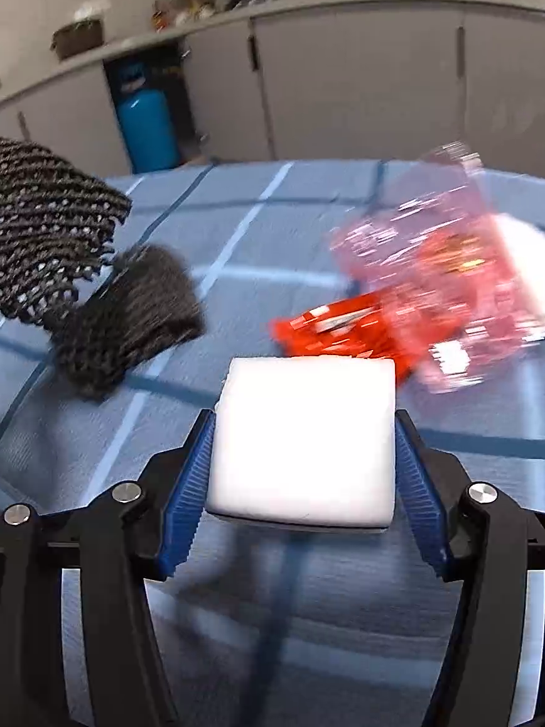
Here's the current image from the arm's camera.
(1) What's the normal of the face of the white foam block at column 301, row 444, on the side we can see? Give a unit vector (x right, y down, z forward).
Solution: (-0.13, -0.51, -0.85)
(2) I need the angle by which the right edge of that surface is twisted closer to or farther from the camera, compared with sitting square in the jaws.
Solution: Closer to the camera by 4°
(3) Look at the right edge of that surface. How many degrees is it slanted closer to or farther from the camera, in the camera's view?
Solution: Closer to the camera by 4°
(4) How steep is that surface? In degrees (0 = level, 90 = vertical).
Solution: 9°
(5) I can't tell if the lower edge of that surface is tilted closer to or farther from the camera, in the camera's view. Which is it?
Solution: Closer to the camera
